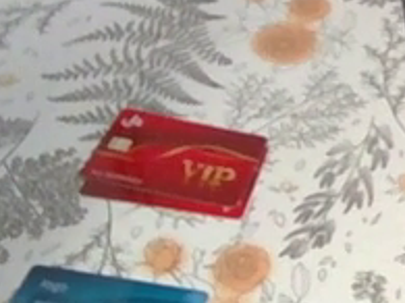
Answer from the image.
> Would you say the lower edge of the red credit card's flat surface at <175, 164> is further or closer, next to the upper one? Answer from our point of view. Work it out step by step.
Normal (right, down, forward): (-0.06, -0.67, -0.74)
Result: closer
